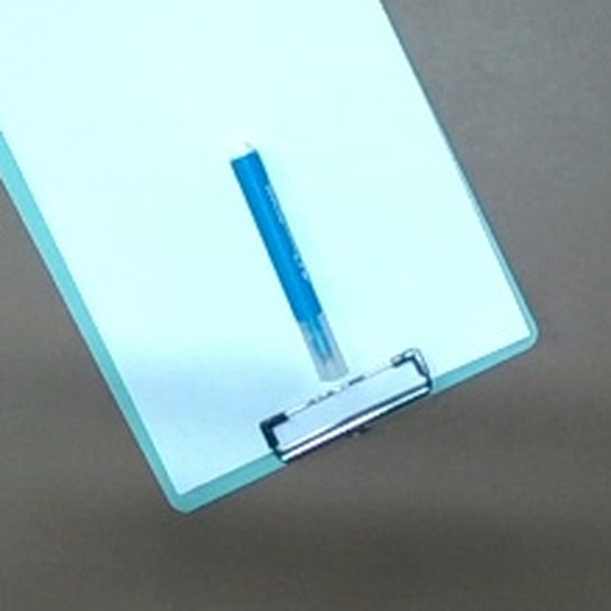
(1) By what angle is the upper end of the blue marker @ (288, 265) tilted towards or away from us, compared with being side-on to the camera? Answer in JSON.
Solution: {"direction": "towards", "degrees": 6}
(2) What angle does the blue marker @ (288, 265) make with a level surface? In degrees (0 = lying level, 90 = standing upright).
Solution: 3°
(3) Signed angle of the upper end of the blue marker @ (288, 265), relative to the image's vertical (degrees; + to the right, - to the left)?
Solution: -22
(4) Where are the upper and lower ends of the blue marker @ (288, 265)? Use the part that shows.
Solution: (241, 149) and (335, 379)
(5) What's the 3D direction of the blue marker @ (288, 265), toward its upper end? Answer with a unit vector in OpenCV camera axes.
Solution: x=-0.38, y=-0.92, z=-0.14
